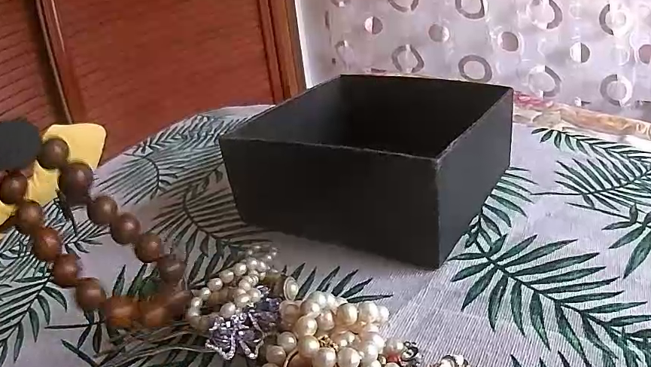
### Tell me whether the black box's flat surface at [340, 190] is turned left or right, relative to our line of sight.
left

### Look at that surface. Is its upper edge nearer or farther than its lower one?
nearer

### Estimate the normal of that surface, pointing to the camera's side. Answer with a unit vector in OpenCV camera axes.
[-0.55, 0.44, -0.71]

